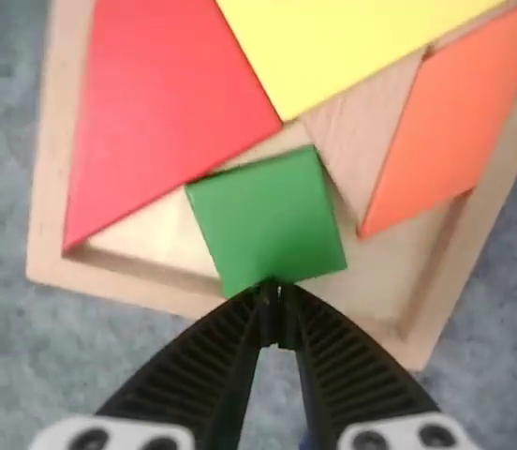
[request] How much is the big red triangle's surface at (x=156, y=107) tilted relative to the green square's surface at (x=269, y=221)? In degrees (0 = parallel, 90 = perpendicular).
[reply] 2°
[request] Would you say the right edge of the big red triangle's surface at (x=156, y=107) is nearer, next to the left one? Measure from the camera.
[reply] Yes
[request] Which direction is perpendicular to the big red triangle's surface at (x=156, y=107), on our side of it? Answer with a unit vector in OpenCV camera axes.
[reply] [-0.08, 0.33, -0.94]
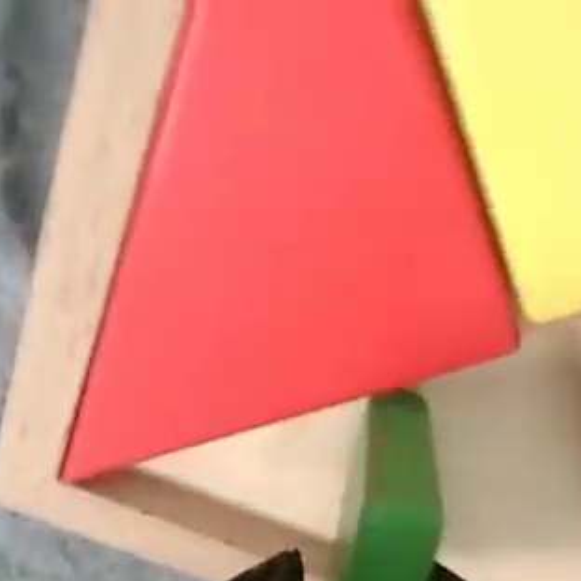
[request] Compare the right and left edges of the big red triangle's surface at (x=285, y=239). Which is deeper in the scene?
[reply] Left
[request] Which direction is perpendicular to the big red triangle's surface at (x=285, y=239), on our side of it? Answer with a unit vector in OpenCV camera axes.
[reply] [-0.16, 0.41, -0.90]
